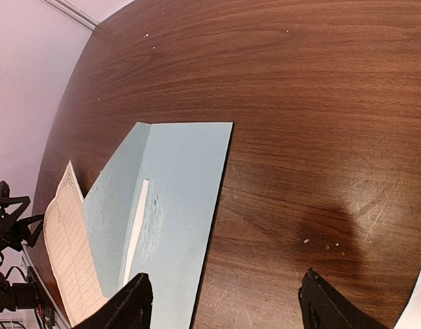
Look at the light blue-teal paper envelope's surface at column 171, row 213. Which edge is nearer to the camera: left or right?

the right edge

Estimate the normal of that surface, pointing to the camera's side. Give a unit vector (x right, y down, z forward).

x=-0.53, y=-0.24, z=-0.81

